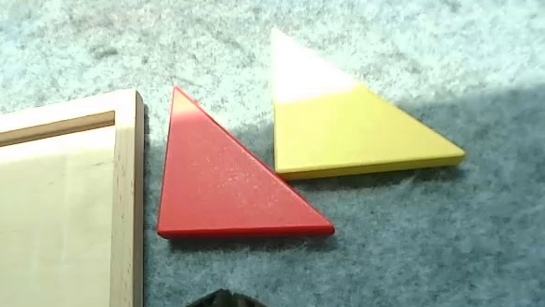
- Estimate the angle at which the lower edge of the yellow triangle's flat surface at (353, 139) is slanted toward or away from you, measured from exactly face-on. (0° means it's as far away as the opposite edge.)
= 31 degrees toward me
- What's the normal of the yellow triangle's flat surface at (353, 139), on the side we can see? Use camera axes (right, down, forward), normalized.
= (-0.19, -0.49, -0.85)
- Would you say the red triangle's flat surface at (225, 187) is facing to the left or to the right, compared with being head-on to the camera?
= to the left
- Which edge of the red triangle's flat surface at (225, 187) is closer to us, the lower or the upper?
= the lower edge
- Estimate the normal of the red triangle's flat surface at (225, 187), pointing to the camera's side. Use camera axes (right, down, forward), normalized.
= (-0.18, -0.46, -0.87)
